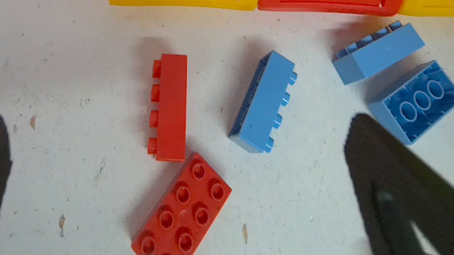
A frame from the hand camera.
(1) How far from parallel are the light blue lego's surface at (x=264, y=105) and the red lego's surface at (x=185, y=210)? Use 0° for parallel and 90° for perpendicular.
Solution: 3°
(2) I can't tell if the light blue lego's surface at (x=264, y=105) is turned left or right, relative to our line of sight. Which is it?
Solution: right
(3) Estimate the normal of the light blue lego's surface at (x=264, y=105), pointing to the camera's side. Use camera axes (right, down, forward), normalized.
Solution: (0.21, -0.06, -0.98)
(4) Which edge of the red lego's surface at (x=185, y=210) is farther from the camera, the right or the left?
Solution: the right edge
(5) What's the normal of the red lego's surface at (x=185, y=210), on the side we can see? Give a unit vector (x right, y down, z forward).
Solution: (0.24, -0.02, -0.97)
